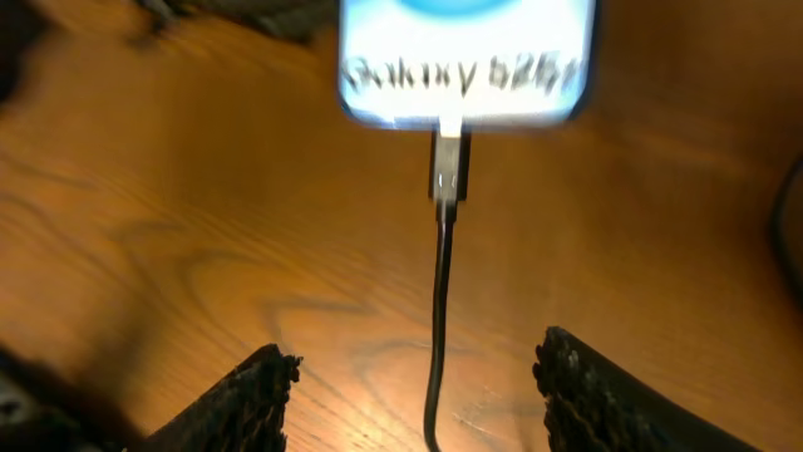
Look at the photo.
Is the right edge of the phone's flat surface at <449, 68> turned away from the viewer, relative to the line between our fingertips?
no
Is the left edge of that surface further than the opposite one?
yes
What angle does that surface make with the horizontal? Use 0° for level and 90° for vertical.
16 degrees
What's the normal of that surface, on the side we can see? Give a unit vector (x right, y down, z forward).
x=-0.25, y=0.05, z=-0.97
